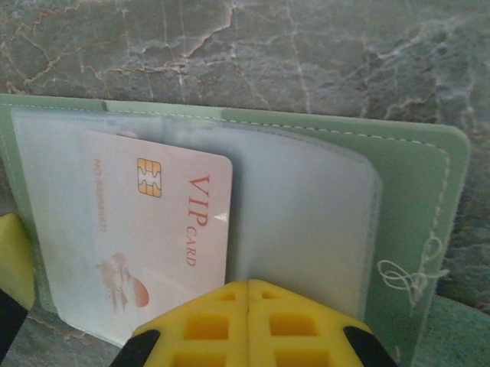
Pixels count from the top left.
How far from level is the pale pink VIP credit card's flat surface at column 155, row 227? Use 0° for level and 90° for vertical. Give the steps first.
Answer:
Normal (right, down, forward): [-0.41, 0.28, -0.87]
Up: [-0.42, 0.26, -0.87]
Result: 1°
